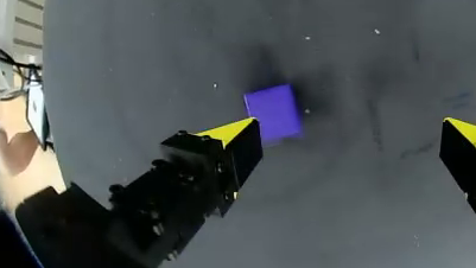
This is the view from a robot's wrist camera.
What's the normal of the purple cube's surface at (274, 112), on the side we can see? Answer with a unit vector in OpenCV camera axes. [-0.15, 0.26, -0.95]
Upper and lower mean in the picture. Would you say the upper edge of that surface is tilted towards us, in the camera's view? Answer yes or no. Yes
